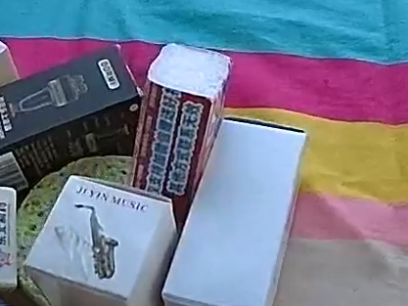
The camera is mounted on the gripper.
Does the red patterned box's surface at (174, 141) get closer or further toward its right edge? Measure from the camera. closer
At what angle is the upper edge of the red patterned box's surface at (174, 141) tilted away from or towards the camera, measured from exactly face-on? towards the camera by 30 deg
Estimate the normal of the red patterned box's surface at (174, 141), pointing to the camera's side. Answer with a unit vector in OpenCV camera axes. (-0.29, 0.49, -0.83)
